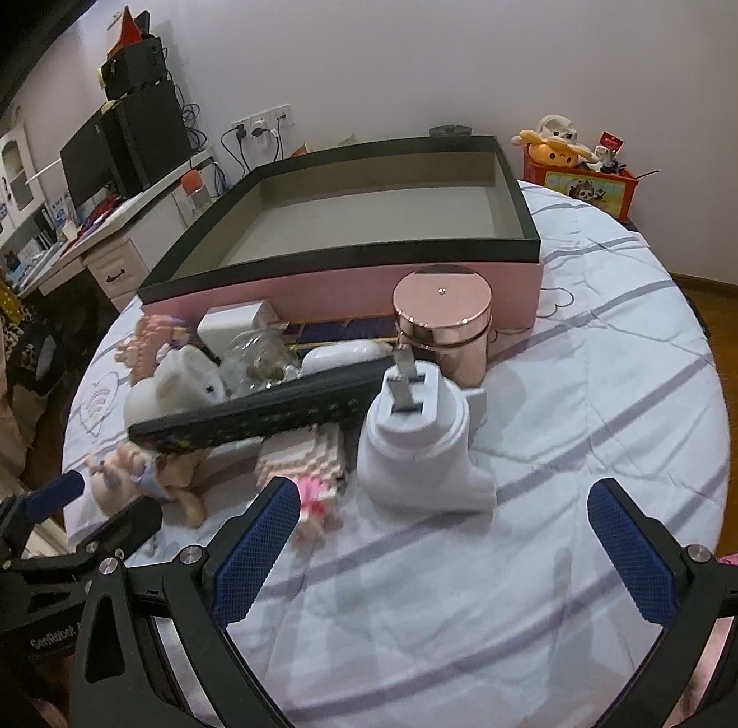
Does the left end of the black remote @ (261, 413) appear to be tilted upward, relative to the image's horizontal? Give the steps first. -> Ends: left (130, 447); right (397, 380)
Result: No
